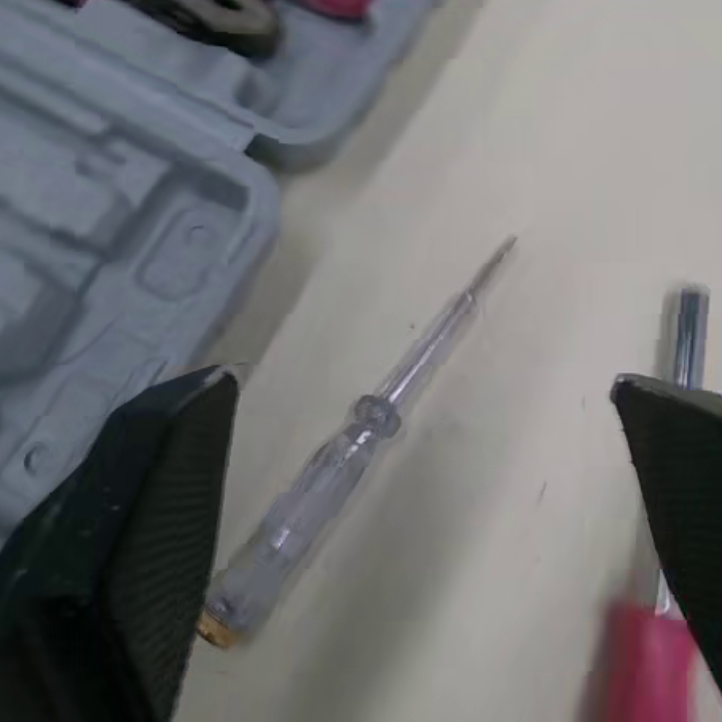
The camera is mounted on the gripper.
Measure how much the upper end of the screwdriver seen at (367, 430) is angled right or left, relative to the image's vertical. 38 degrees right
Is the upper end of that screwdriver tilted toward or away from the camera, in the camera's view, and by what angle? 7 degrees away
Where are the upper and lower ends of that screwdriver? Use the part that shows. (516, 239) and (204, 638)
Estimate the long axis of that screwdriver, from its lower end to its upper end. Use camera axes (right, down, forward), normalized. [0.62, -0.77, 0.18]
